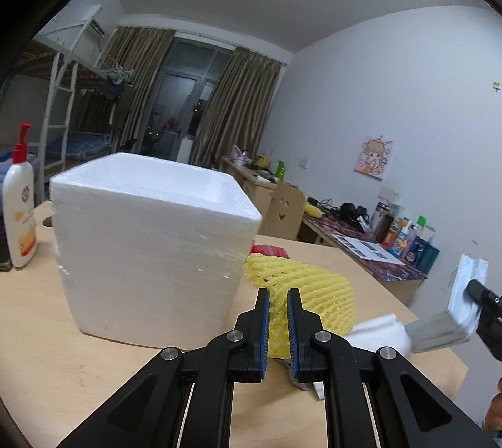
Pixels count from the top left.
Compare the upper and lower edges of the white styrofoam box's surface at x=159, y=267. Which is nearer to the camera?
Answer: Upper.
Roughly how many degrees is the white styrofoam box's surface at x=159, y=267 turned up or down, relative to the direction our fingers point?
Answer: Down by 14 deg.
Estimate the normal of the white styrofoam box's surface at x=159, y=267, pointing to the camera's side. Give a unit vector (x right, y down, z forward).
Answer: x=0.24, y=0.39, z=-0.89
